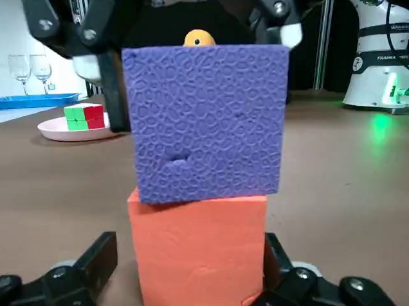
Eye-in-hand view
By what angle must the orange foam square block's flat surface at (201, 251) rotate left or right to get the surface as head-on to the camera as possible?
turn it right by 1 degree
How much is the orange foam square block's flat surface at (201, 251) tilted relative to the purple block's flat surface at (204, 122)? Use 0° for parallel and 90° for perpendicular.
5 degrees
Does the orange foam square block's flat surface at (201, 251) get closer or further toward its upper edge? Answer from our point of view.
closer
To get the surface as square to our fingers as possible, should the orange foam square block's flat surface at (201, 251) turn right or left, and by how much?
turn it left by 1 degree
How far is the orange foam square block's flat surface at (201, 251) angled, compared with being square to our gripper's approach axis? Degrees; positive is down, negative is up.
10
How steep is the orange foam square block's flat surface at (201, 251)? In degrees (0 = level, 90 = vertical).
88 degrees
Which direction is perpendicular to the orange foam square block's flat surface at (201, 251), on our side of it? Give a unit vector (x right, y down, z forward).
(0.00, 0.28, -0.96)
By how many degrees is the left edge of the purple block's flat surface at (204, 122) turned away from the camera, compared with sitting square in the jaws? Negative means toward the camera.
-6
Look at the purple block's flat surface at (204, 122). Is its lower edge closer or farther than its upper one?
farther
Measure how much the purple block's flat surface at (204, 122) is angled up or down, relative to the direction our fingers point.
down by 9 degrees
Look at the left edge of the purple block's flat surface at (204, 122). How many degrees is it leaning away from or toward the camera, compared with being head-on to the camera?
toward the camera by 5 degrees
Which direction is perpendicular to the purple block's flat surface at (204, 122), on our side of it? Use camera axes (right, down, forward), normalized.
(0.08, 0.27, -0.96)
